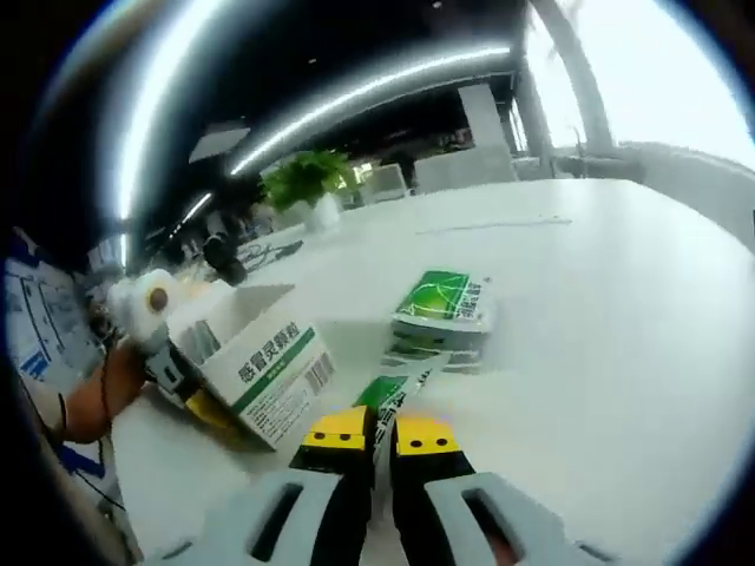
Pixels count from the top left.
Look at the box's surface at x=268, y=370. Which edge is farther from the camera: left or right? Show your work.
Normal (right, down, forward): (0.84, -0.03, -0.54)
Result: The right edge
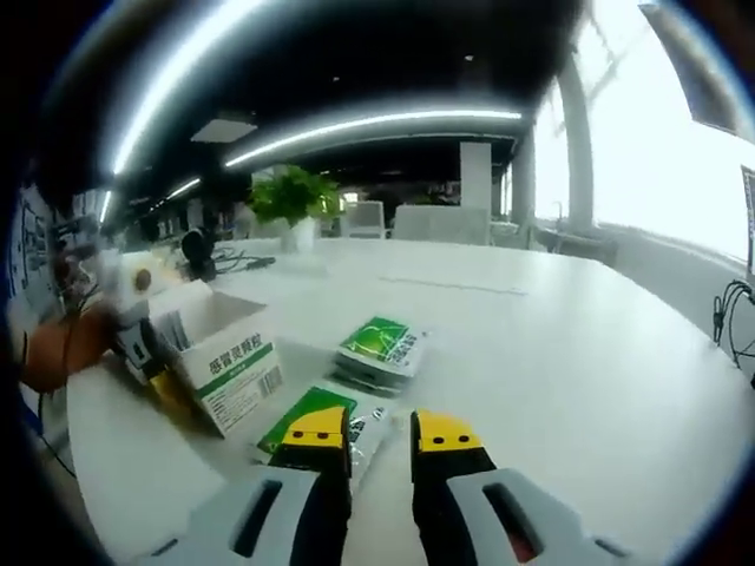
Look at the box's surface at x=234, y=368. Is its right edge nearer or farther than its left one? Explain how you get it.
Normal (right, down, forward): (0.90, 0.11, -0.42)
Result: Farther
